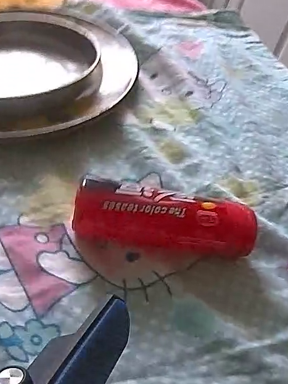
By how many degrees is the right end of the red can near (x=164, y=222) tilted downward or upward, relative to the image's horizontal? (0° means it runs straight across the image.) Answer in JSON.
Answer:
{"direction": "down", "degrees": 9}
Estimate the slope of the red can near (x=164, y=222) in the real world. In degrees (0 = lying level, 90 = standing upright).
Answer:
1°
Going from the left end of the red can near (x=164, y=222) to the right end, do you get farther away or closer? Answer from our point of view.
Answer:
farther away
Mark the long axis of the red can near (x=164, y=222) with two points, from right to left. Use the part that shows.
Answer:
(x=257, y=236) and (x=73, y=207)
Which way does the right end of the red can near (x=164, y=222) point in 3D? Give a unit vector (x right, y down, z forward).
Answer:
[0.98, 0.17, 0.12]
